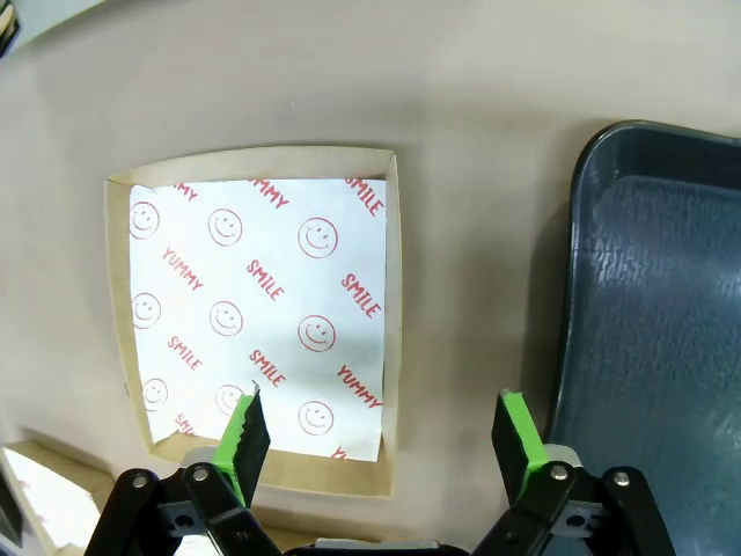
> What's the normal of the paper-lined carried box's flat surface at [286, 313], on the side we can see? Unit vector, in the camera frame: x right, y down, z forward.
x=-0.15, y=0.20, z=-0.97
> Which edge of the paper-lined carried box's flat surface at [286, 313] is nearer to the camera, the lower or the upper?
upper
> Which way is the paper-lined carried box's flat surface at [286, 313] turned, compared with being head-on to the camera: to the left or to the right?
left
